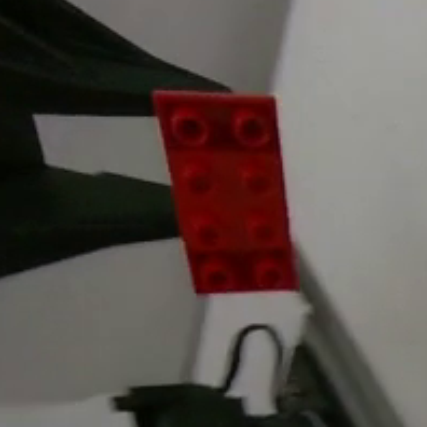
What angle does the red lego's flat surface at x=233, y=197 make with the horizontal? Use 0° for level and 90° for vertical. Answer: 77°
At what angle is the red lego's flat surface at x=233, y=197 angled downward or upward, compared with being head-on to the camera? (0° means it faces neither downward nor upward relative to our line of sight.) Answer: down by 24°
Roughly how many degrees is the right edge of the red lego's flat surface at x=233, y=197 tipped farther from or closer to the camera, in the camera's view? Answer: farther by 2°
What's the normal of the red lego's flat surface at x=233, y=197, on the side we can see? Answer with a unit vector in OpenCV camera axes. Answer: x=0.02, y=0.42, z=-0.91
